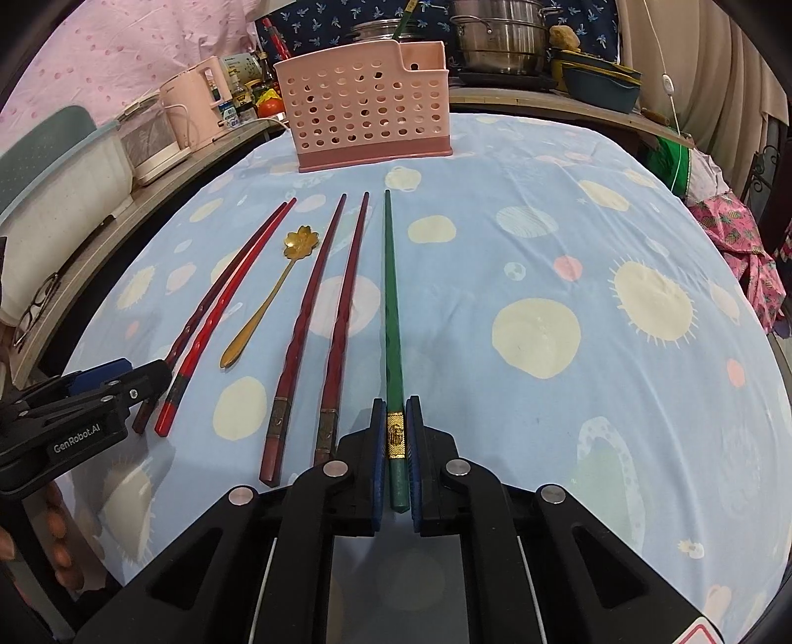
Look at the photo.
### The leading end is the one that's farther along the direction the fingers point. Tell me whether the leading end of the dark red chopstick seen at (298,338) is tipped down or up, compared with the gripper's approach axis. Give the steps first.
Ends: upper (344,194); lower (267,485)
Axis, lower to upper (right, down, forward): x=0.02, y=-0.76, z=0.65
Fingers: x=0.00, y=-0.22, z=0.98
Result: up

